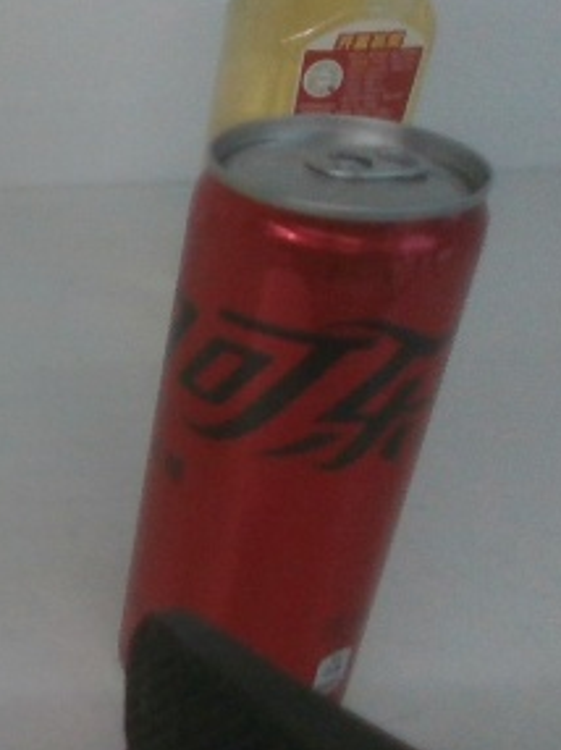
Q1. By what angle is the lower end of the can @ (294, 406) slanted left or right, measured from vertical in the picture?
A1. left by 12 degrees

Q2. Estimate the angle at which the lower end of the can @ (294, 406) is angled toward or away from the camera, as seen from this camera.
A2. away by 32 degrees

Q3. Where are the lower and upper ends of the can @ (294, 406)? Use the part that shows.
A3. (237, 684) and (353, 117)

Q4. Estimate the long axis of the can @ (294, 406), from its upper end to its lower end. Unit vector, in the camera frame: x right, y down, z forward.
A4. (-0.15, 0.86, 0.49)

